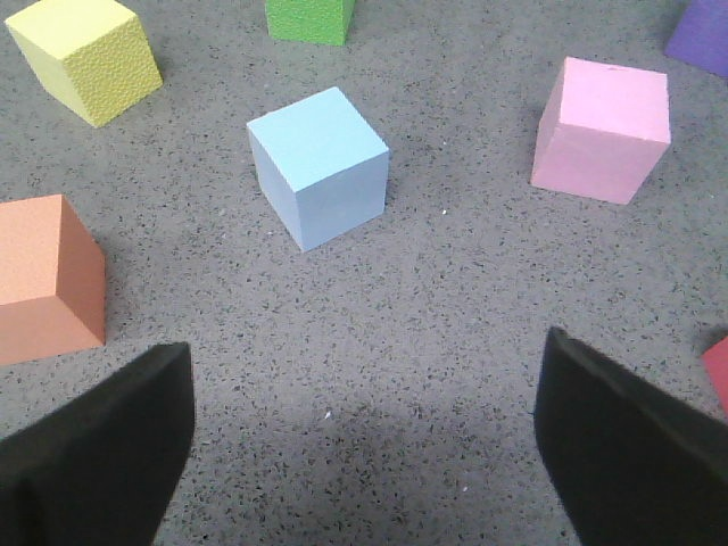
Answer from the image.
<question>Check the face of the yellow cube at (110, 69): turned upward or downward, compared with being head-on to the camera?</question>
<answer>Downward.</answer>
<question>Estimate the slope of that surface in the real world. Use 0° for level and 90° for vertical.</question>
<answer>90°.</answer>
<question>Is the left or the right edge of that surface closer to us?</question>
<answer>The left edge.</answer>
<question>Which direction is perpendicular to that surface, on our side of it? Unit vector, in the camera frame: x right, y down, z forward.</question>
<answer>[0.78, 0.55, -0.30]</answer>
